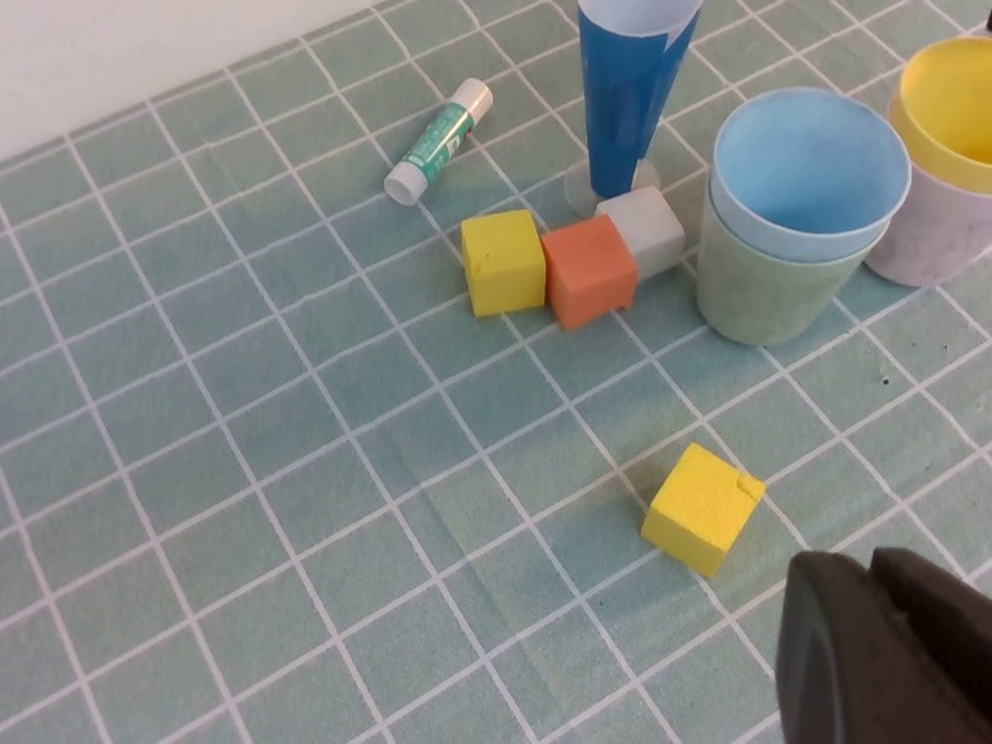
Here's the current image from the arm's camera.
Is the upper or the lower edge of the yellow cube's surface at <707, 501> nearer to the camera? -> Lower.
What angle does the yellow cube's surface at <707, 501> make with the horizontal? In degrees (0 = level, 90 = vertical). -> 1 degree.
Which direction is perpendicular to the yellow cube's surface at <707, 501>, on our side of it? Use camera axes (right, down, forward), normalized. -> (-0.03, -0.50, -0.87)
